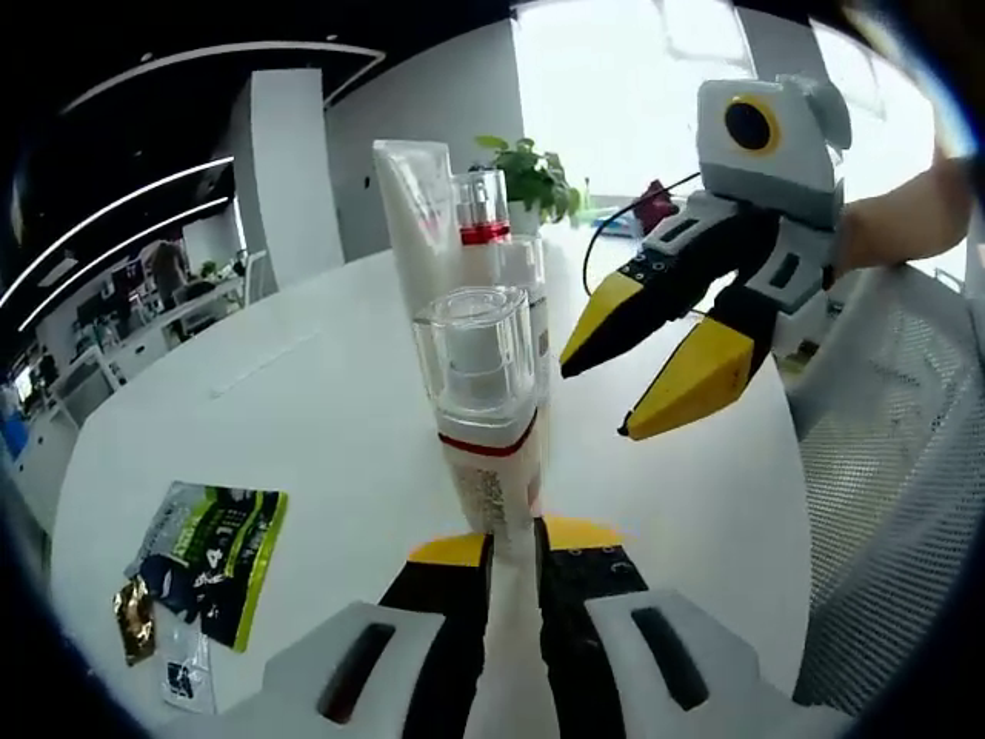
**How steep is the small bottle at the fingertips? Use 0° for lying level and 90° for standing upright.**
85 deg

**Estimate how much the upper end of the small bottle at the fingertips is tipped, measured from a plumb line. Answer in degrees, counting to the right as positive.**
-3

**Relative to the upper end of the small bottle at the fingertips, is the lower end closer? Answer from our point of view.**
no

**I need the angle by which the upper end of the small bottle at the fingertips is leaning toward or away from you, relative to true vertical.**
away by 4 deg

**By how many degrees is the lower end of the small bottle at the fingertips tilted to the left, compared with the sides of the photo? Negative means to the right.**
-13

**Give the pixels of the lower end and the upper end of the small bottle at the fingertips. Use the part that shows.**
x=516, y=547 and x=457, y=289

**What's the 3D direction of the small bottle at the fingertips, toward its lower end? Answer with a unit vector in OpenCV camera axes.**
[0.17, 0.88, 0.45]

